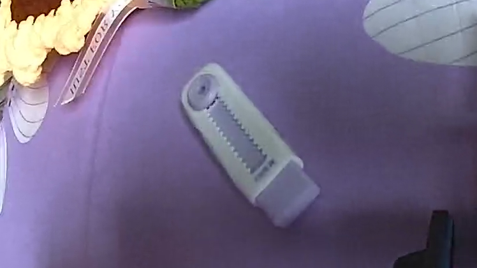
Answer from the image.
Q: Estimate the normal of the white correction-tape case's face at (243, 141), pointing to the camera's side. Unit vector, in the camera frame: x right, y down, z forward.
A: x=-0.48, y=-0.36, z=-0.80
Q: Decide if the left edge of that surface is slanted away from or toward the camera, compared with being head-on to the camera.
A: away from the camera
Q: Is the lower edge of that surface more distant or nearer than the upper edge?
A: nearer
